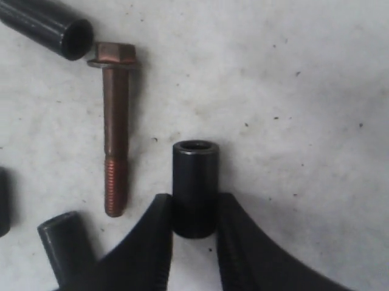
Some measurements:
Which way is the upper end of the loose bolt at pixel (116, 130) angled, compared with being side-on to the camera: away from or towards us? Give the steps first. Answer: Ends: upper (115, 42); lower (116, 216)
Axis, lower to upper (right, down, forward): [0.07, -0.94, -0.35]
Result: Towards.
